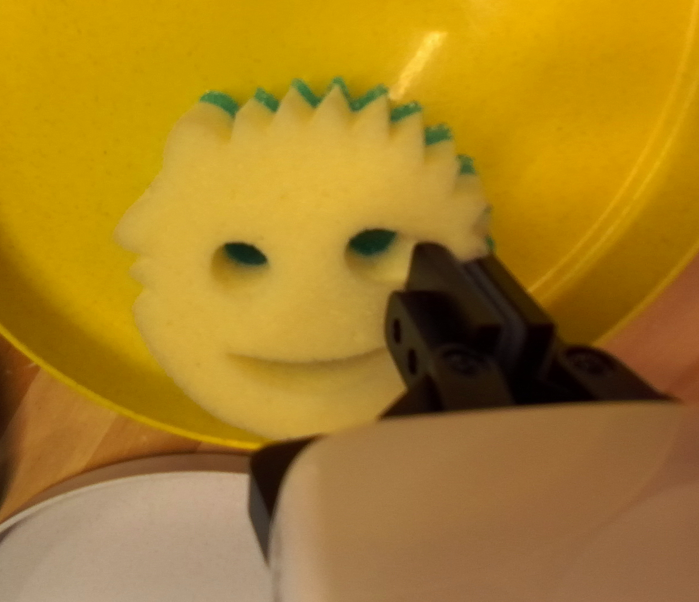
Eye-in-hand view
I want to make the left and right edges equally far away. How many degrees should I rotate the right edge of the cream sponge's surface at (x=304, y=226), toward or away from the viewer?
turn it toward the viewer by 1°
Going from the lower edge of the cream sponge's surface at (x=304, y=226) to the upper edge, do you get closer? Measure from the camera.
yep
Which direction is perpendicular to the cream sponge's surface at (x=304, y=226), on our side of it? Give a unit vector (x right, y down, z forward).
(0.09, 0.42, -0.91)
